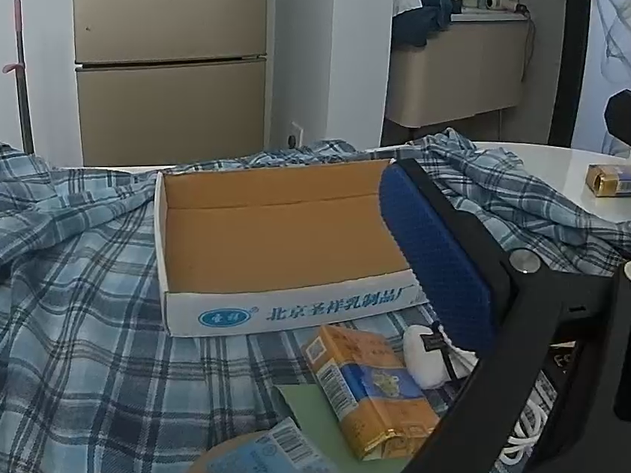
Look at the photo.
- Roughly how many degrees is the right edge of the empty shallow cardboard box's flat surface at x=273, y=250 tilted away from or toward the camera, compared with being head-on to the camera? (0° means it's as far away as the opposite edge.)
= Away from the camera by 8°
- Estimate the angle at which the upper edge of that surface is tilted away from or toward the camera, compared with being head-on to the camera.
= Away from the camera by 55°
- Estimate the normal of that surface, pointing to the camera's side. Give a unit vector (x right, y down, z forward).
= (0.11, -0.83, -0.54)
